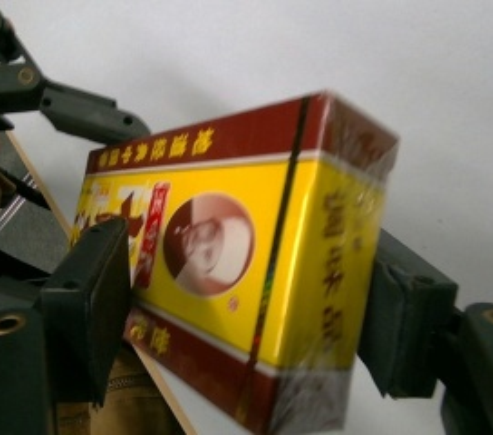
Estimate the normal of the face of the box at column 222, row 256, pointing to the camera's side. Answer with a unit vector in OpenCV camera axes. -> [-0.70, -0.19, -0.69]
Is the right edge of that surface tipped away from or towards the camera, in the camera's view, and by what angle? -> 48 degrees towards
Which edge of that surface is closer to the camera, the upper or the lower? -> lower
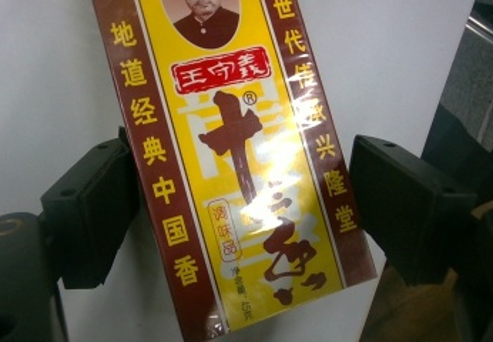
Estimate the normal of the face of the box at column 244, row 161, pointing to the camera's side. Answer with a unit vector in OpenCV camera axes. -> [0.24, -0.08, -0.97]
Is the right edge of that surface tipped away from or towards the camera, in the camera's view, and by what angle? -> 14 degrees away
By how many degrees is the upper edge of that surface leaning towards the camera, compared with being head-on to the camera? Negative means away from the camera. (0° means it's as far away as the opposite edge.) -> -7
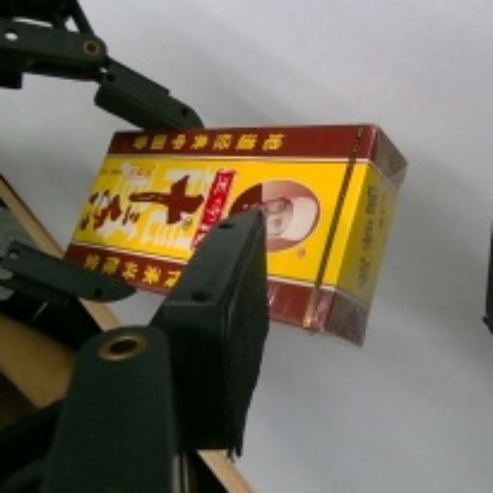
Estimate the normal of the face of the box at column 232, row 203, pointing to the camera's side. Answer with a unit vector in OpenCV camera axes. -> [-0.58, -0.29, -0.76]
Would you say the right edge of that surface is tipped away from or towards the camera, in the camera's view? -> towards
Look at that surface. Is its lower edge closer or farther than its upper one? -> closer
